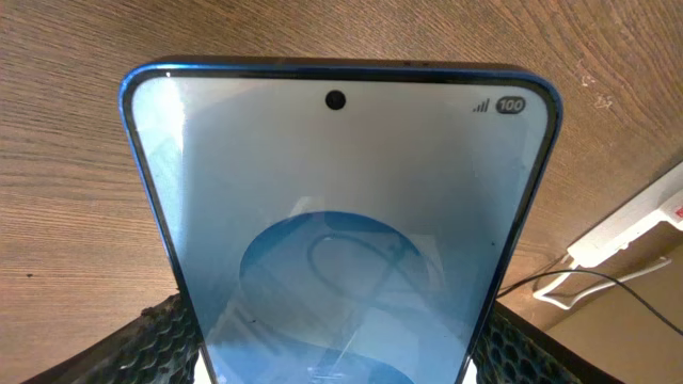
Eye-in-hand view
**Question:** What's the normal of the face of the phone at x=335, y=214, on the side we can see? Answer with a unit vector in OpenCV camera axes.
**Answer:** (-0.02, 0.47, -0.88)

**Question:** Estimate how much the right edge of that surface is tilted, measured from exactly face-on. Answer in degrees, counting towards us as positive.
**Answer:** 2

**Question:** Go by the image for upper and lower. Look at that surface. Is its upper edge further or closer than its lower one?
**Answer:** closer

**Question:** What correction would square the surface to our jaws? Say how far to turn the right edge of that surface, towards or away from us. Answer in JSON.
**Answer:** {"turn": "away", "degrees": 1}

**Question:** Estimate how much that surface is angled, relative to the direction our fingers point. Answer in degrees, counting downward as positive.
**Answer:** 2

